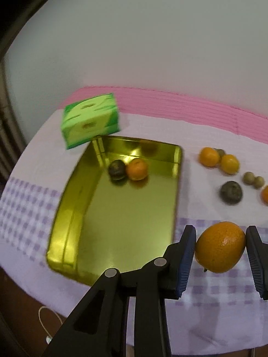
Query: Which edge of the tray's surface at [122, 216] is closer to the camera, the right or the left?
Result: Right.
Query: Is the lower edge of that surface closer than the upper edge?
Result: Yes.
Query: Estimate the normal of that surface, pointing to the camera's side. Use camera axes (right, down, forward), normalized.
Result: x=-0.11, y=-0.55, z=-0.83
